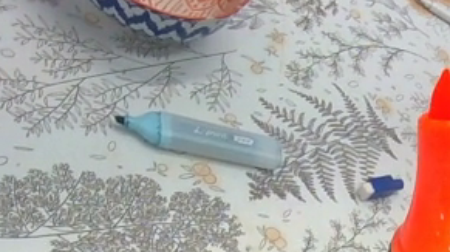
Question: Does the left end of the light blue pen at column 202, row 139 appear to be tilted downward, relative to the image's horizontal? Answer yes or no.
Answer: No

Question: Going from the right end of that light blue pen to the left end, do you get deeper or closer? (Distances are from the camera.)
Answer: Closer

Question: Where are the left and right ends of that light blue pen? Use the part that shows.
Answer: column 114, row 119 and column 282, row 158

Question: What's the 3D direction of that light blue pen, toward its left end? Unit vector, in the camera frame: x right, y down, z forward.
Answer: x=-0.95, y=-0.19, z=-0.23

